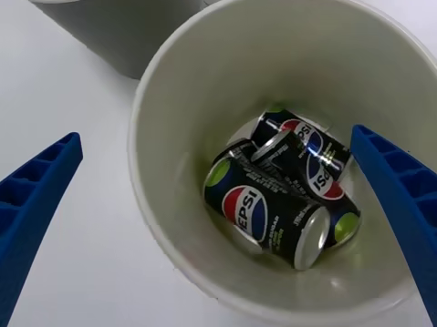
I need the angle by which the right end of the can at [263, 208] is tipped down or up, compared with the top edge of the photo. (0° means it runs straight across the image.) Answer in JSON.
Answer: {"direction": "down", "degrees": 36}
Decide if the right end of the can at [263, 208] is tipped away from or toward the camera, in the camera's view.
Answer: Toward.
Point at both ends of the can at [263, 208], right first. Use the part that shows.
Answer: [321, 250] and [210, 170]
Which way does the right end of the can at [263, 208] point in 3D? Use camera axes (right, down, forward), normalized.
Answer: [0.72, 0.47, -0.51]
